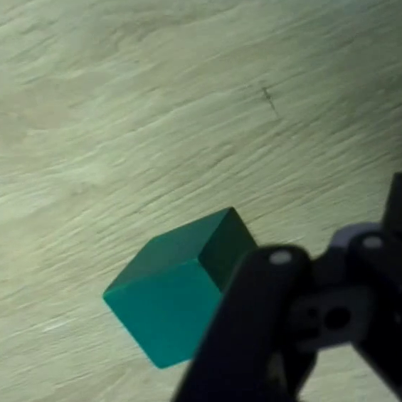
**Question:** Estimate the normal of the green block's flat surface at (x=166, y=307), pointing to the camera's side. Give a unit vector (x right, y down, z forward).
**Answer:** x=-0.36, y=0.40, z=-0.84

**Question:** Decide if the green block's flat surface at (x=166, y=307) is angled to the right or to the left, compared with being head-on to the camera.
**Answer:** left

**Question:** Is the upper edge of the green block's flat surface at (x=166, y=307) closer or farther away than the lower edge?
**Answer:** closer

